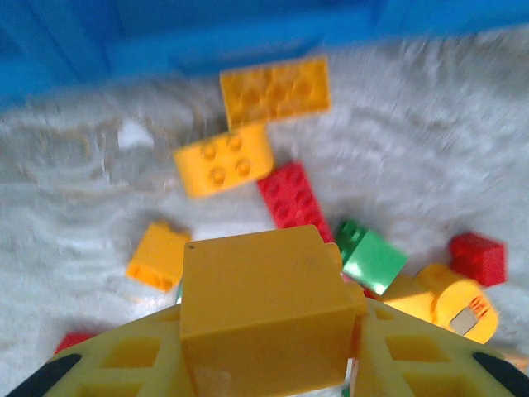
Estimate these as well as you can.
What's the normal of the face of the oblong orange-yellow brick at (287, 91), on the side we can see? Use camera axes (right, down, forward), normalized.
(0.11, 0.22, -0.97)
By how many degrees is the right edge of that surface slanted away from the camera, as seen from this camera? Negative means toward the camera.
10
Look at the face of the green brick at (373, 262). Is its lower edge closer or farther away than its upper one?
farther away
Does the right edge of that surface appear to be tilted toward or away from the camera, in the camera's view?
away from the camera
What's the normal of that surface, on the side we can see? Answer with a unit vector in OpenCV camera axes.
(0.16, 0.18, -0.97)
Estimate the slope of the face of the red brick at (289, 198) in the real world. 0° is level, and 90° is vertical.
2°
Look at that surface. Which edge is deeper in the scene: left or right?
the right edge
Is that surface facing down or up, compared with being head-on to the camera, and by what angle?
down by 11°
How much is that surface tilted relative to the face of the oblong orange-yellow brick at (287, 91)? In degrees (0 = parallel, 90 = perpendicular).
2°
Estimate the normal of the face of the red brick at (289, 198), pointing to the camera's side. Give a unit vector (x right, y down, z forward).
(0.13, 0.18, -0.97)
